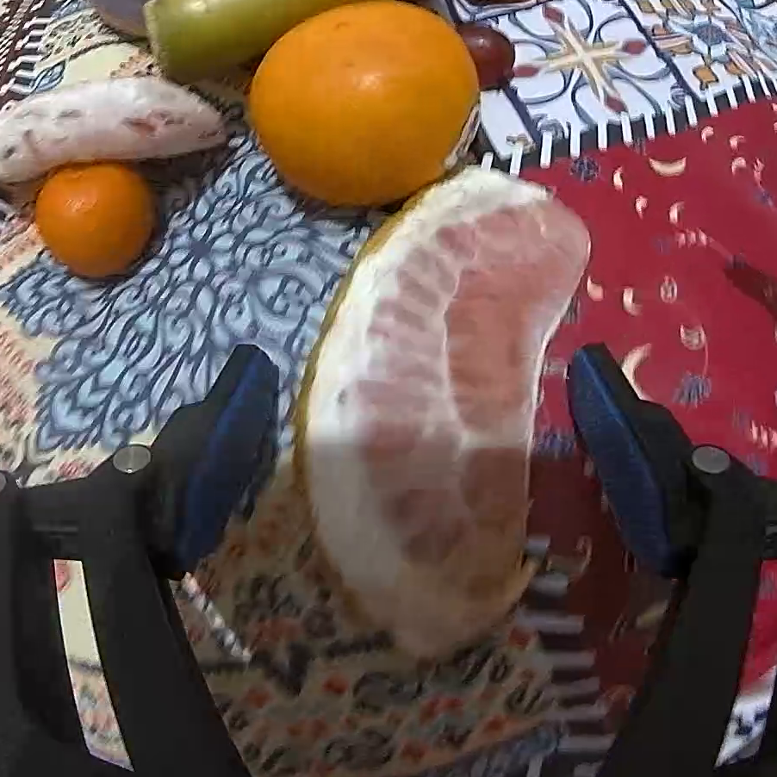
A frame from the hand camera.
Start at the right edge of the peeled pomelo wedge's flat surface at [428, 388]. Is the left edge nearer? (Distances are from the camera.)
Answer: yes
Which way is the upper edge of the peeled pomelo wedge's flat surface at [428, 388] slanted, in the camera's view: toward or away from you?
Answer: away
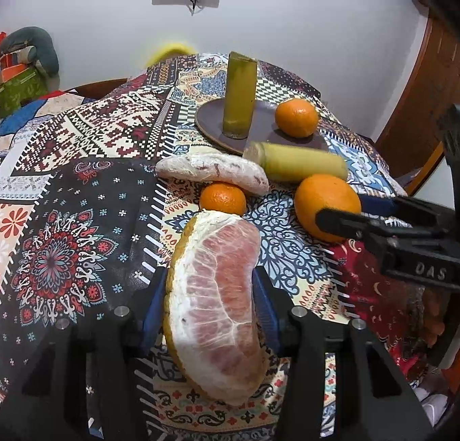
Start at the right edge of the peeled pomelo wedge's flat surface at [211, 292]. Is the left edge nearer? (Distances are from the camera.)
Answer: yes
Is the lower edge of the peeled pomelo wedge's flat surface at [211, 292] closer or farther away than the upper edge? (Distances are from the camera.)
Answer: closer
